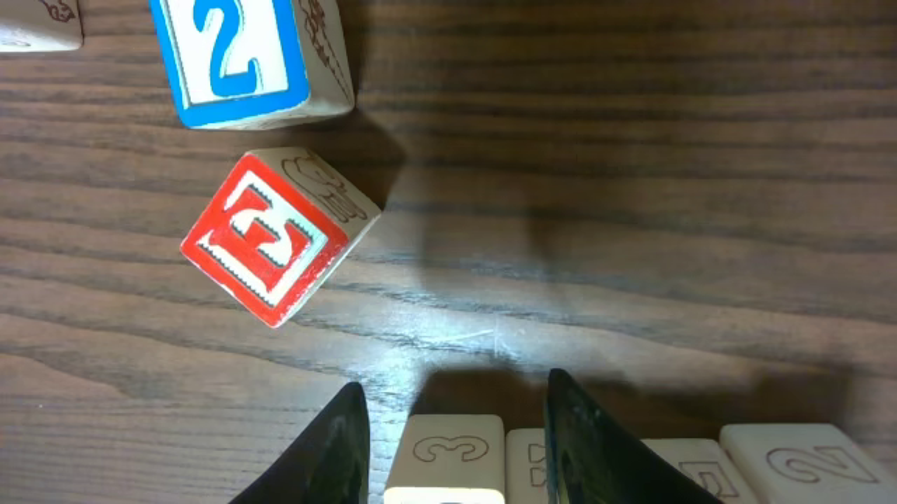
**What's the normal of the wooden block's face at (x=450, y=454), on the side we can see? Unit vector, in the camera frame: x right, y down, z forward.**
[-0.05, -0.97, -0.24]

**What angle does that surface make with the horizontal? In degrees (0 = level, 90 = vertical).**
89°.

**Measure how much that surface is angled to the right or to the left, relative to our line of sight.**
4° left.

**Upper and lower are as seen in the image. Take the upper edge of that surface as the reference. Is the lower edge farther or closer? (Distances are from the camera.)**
Closer.

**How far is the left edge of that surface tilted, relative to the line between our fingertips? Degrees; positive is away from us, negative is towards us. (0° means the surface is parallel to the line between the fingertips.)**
3

